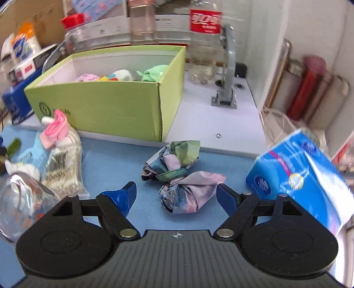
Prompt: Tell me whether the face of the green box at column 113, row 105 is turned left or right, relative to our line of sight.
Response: Left.

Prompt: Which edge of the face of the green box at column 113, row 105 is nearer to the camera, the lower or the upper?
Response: Upper.

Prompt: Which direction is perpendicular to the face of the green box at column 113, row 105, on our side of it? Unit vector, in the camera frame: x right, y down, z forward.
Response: [-0.21, 0.74, -0.64]

